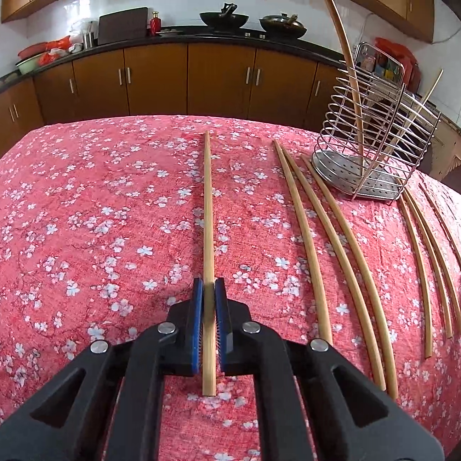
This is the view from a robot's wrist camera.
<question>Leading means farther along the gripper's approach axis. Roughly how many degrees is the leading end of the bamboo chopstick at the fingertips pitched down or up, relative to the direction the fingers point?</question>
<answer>35 degrees up</answer>
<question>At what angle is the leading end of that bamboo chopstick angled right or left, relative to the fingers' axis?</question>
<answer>0 degrees</answer>
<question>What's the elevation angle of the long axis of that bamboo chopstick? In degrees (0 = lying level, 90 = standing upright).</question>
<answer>0 degrees</answer>
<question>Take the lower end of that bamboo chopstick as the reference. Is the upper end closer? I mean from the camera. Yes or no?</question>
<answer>no</answer>
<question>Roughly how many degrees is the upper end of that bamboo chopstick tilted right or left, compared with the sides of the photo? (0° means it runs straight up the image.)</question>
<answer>0 degrees</answer>
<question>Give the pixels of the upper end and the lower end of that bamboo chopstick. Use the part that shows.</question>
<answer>column 207, row 131 and column 209, row 396</answer>
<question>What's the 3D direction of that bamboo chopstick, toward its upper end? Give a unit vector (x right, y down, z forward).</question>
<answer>x=-0.07, y=-0.77, z=0.63</answer>
